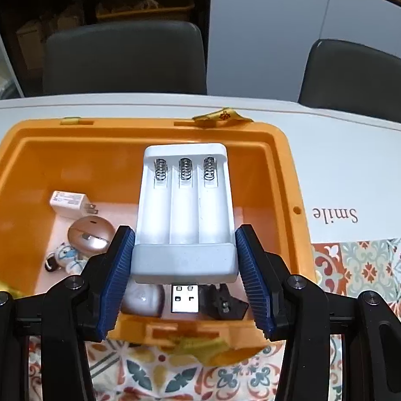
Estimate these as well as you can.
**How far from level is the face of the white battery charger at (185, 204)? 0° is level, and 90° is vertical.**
2°.

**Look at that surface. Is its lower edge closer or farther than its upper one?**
Closer.

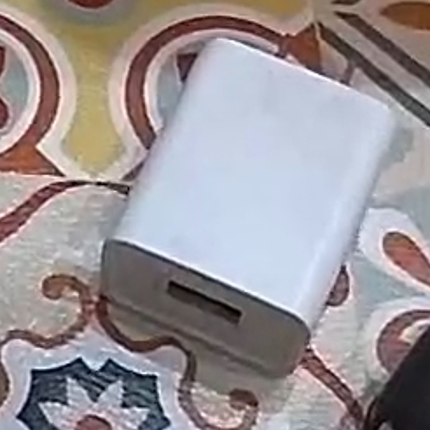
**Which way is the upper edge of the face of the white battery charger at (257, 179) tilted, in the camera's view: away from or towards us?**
Away.

